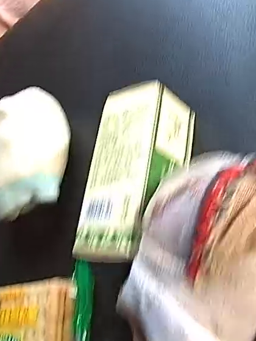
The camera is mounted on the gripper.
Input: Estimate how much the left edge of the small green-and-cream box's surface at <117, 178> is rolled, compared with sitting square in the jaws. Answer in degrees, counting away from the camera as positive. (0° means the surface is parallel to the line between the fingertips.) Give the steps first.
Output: Normal (right, down, forward): x=-0.66, y=-0.35, z=-0.66
Line between the fingertips: x=1.00, y=0.00, z=0.02
Result: 42
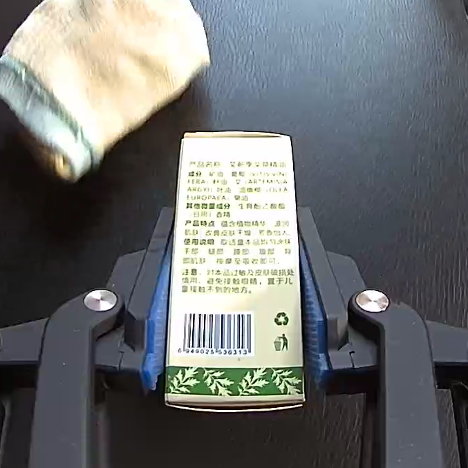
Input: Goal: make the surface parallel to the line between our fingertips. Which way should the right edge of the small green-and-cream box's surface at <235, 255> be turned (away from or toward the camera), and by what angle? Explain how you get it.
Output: Normal (right, down, forward): x=-0.03, y=-0.37, z=-0.93
Line between the fingertips: x=1.00, y=0.00, z=0.01
Result: turn it away from the camera by 2°
